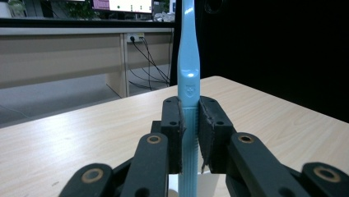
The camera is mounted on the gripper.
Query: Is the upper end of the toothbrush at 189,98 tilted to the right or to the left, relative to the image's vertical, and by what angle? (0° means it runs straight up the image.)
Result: Left by 1°.
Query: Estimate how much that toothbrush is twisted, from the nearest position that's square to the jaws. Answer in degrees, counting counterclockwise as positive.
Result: 1
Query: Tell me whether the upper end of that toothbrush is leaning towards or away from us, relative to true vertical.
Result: Away.
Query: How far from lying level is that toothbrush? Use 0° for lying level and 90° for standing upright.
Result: 71°.
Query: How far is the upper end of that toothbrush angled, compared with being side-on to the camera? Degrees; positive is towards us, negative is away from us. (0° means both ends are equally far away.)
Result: 10
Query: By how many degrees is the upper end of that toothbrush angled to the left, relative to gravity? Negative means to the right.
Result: 8
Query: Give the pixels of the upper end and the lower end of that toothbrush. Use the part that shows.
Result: 188,0 and 190,196
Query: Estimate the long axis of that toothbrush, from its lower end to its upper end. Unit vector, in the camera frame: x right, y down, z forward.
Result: (-0.02, -0.99, -0.13)
